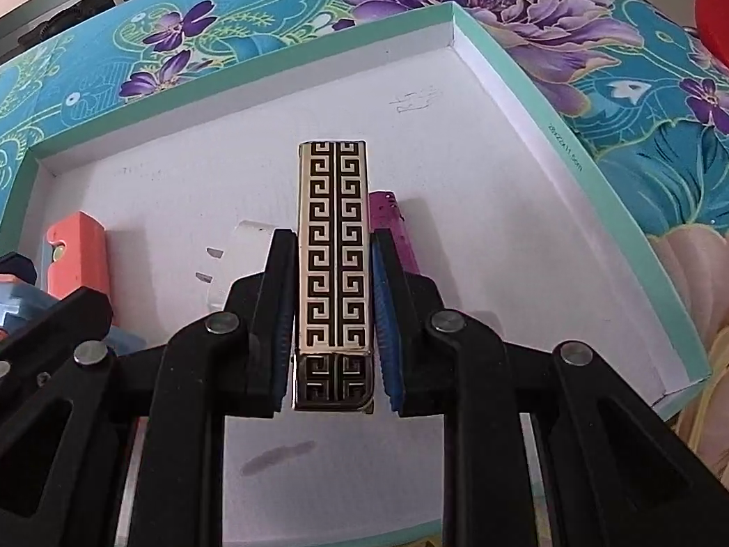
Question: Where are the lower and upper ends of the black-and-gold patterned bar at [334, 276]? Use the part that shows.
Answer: [331, 409] and [337, 141]

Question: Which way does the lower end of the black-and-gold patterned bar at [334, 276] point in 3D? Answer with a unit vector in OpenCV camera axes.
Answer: x=0.01, y=0.95, z=-0.32

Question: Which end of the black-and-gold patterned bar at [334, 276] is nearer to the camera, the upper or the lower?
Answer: lower

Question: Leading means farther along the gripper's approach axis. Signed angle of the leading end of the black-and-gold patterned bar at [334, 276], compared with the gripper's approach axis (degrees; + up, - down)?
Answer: 38

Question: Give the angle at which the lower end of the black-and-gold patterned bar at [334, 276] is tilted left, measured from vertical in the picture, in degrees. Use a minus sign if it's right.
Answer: 1

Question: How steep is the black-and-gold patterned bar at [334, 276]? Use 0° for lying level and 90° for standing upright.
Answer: 3 deg

